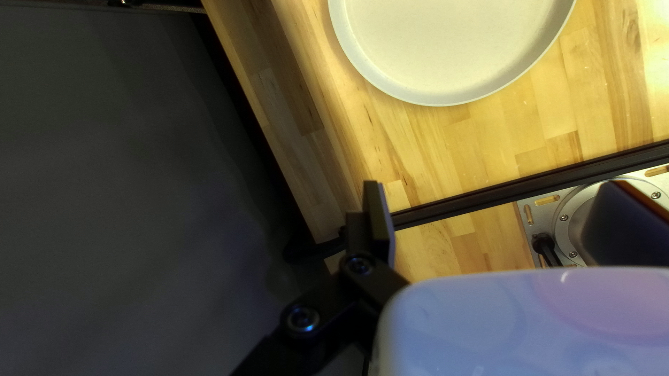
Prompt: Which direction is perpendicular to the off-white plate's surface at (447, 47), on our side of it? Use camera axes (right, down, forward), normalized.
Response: x=-0.20, y=0.39, z=-0.90

